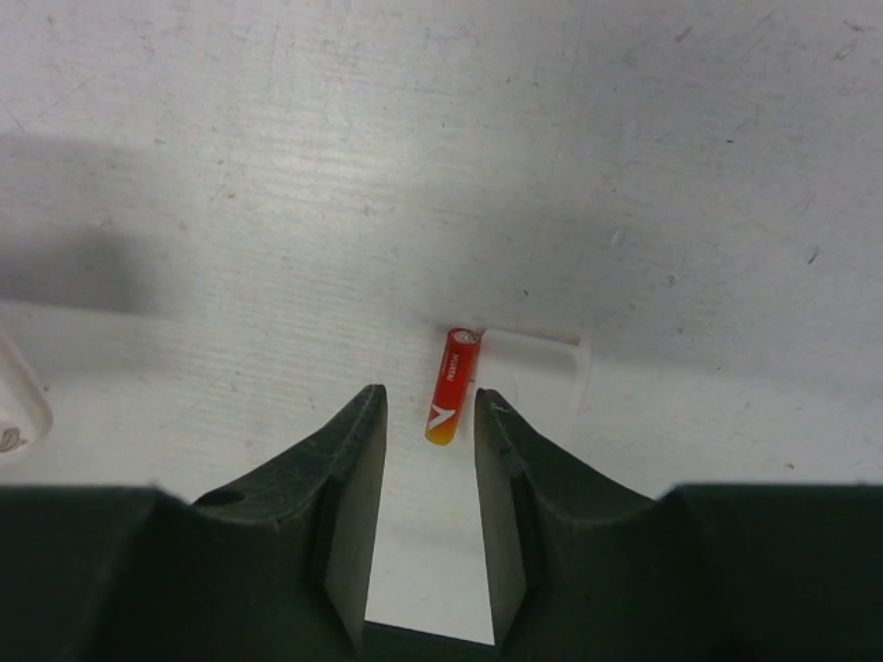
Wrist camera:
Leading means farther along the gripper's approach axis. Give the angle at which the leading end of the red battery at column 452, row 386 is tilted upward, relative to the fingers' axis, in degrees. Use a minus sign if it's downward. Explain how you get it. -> Ends: upper column 467, row 329; lower column 436, row 444
Axis, lower to upper (right, down, forward): (0.21, -0.87, -0.44)
Fingers: (0.00, -0.76, 0.64)
Result: 67
